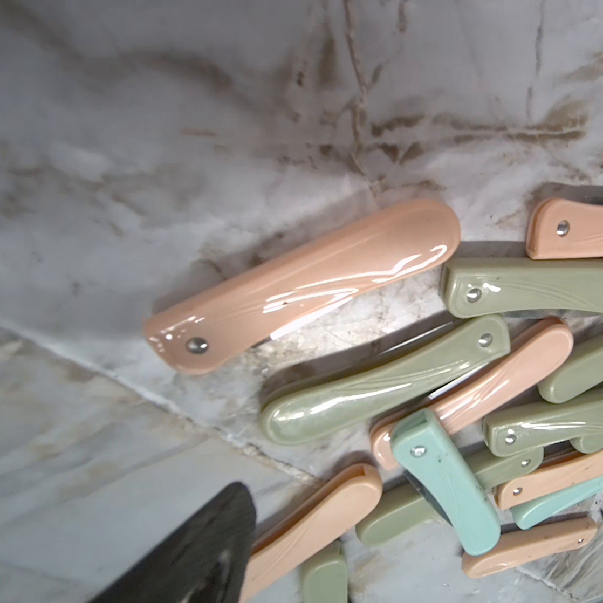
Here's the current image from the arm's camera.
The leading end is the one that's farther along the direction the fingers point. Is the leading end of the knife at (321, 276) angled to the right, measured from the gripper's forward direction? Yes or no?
yes
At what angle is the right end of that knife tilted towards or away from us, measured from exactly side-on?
10 degrees towards
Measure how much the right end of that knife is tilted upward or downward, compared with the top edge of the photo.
25 degrees up
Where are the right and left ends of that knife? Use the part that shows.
(455, 213) and (155, 356)
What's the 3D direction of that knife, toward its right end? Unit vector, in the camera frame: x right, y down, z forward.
x=0.88, y=-0.42, z=-0.21
